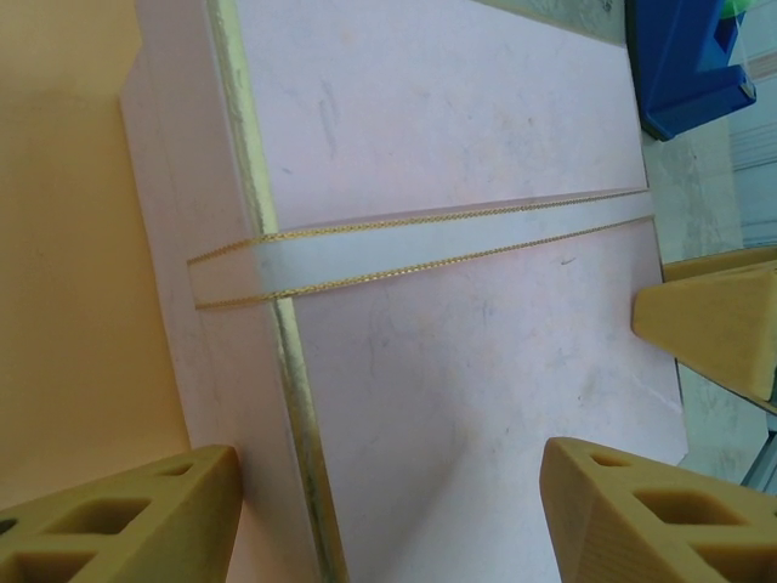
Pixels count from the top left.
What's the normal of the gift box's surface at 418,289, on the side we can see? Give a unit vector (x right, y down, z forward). (0.63, -0.06, -0.78)
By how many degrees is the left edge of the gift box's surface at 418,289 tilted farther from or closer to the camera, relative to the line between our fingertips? Closer by 39°.
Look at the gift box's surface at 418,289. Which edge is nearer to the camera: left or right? Left.
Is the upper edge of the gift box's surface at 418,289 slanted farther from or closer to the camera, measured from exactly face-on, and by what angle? Farther by 5°.
